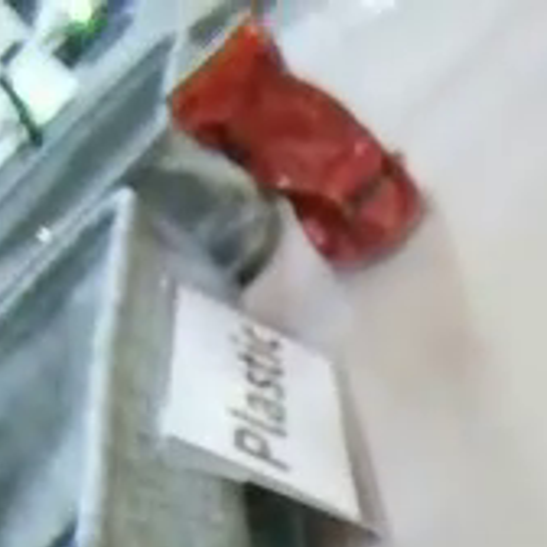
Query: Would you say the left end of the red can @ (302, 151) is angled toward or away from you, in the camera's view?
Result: Toward.
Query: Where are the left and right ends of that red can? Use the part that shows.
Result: (204, 59) and (403, 244)
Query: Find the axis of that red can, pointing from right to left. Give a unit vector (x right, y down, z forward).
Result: (-0.73, -0.60, -0.33)
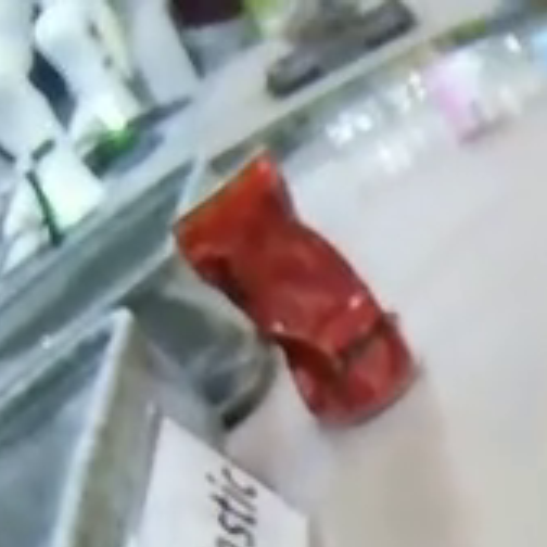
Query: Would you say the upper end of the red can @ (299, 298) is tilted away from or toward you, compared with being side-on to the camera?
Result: Toward.
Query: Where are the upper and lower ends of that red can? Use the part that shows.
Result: (209, 191) and (392, 405)
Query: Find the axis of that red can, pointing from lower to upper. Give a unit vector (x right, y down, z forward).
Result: (-0.65, -0.73, -0.23)
